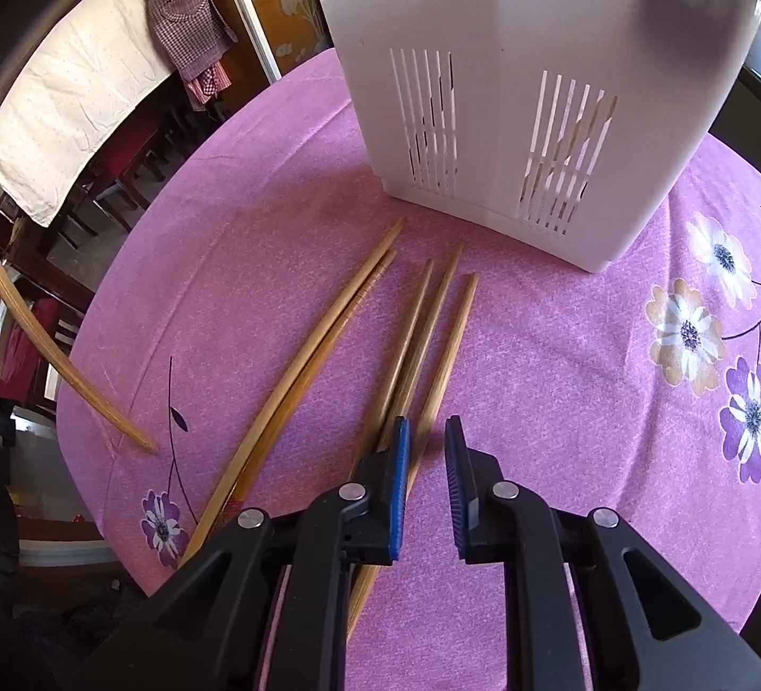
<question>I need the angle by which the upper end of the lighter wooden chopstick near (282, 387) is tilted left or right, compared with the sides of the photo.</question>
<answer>right by 32°</answer>
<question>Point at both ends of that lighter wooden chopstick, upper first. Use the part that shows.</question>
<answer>(405, 219) and (186, 566)</answer>
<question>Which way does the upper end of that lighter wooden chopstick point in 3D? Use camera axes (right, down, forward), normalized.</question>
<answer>(0.55, -0.82, 0.16)</answer>
